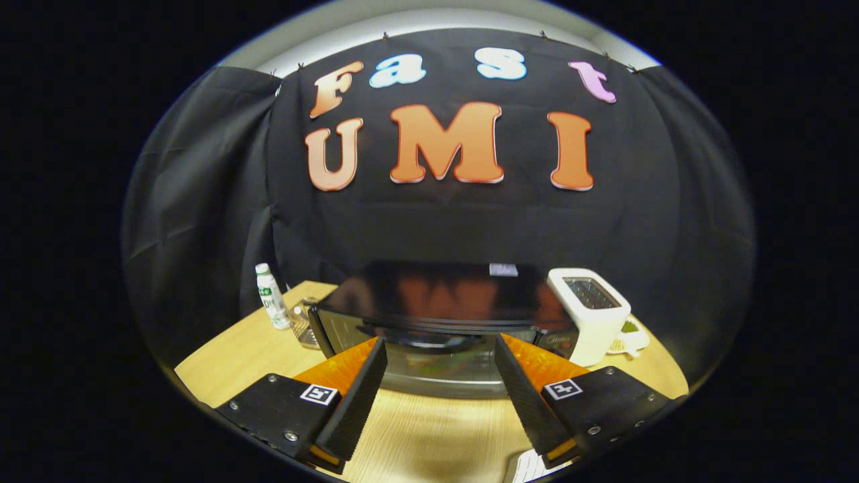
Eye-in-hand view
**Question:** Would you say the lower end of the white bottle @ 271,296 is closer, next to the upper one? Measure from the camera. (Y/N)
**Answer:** N

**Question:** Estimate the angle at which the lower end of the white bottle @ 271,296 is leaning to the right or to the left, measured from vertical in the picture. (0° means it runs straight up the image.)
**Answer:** 21° to the right

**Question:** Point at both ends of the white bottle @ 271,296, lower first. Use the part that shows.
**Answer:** 285,329 and 260,263

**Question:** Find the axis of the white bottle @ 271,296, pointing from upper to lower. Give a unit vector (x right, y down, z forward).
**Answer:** x=0.06, y=0.98, z=0.19

